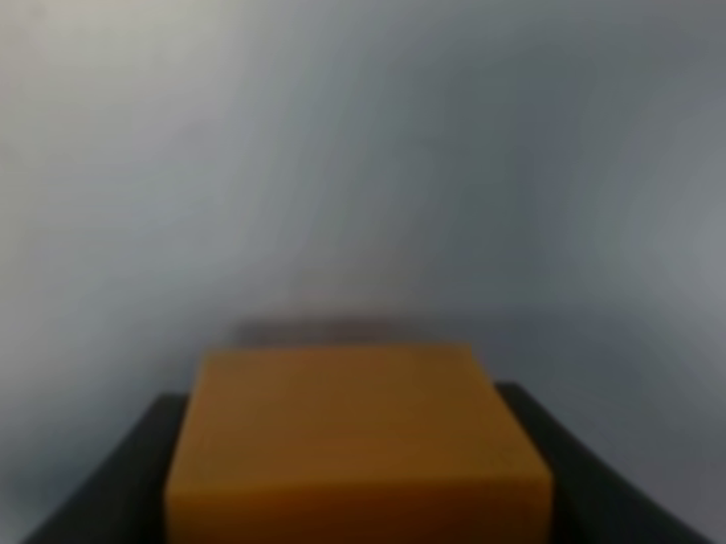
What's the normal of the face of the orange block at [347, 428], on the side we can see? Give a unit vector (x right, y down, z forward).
(0.03, -0.93, -0.37)
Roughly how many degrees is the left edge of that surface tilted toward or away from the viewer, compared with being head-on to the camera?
2° toward the viewer.
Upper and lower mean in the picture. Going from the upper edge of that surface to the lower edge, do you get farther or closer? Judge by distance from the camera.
Closer.
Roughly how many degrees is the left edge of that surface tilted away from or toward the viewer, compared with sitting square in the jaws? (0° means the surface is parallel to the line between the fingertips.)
1° away from the viewer.
